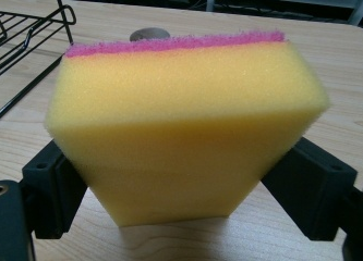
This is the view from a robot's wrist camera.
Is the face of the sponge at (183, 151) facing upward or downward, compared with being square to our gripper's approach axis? down
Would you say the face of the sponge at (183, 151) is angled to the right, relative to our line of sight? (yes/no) yes
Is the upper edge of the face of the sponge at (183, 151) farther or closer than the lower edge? closer
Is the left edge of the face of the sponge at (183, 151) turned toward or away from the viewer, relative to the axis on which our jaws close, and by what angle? toward by 4 degrees
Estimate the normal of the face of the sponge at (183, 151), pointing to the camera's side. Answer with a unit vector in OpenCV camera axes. x=0.13, y=0.82, z=-0.56
